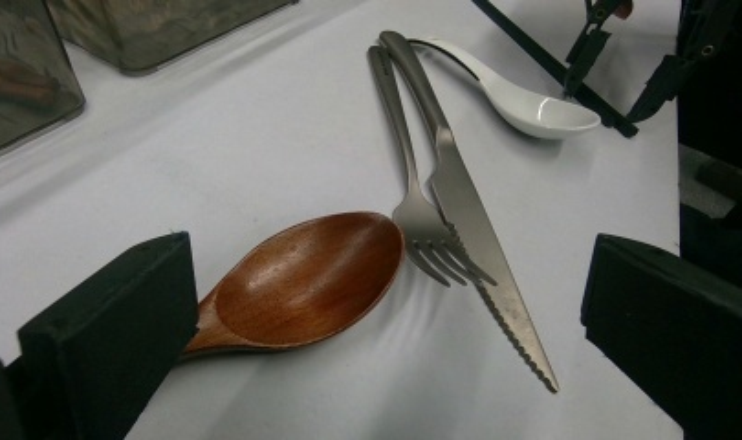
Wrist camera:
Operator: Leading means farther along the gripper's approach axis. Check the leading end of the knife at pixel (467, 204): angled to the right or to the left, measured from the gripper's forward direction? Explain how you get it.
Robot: Ends: upper (395, 25); lower (541, 395)
Axis, lower to upper (right, down, forward): (-0.16, -0.79, 0.59)
Fingers: (-0.04, -0.30, 0.95)
Result: To the left.
